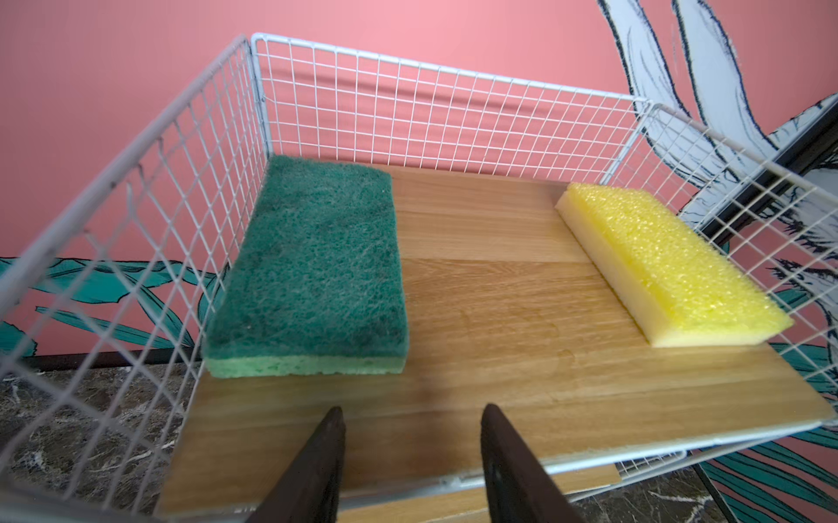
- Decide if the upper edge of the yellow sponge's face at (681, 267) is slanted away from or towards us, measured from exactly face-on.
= away
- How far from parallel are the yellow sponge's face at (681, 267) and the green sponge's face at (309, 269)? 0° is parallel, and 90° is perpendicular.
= 3°
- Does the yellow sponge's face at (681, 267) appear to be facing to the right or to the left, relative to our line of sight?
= right
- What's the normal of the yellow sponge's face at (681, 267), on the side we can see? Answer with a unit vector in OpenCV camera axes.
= x=0.17, y=-0.69, z=-0.71
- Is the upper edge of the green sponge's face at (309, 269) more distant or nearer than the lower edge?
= more distant
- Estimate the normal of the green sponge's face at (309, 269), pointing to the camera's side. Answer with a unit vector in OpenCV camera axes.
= x=0.22, y=-0.67, z=-0.71
